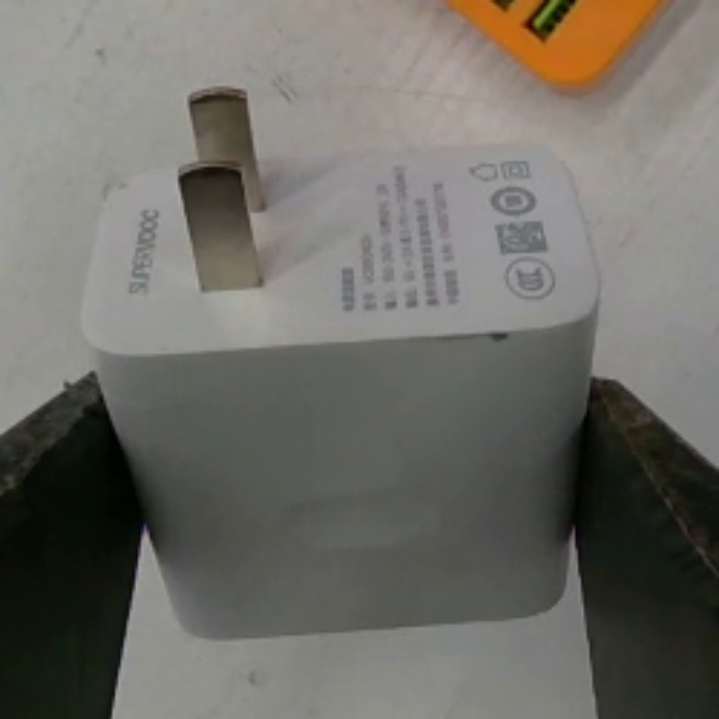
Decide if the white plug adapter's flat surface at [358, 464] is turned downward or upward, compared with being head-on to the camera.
Down.
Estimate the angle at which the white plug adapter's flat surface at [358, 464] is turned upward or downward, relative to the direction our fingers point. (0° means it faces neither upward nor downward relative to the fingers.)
Up by 8 degrees.
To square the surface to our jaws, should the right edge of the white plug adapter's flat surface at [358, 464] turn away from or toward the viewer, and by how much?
Turn it toward the viewer by 3 degrees.
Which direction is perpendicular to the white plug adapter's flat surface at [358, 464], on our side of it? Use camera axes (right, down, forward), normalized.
[0.02, 0.73, -0.69]
